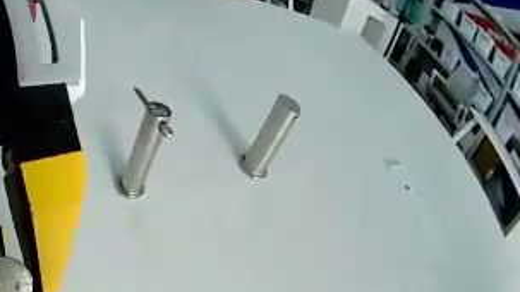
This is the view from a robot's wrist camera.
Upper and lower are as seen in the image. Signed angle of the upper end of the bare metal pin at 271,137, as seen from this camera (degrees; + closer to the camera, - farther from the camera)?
28
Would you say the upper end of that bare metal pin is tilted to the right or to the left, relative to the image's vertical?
right
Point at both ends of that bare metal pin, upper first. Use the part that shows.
292,98 and 247,174
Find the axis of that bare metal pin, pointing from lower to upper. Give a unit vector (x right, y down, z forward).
x=0.49, y=-0.72, z=-0.49
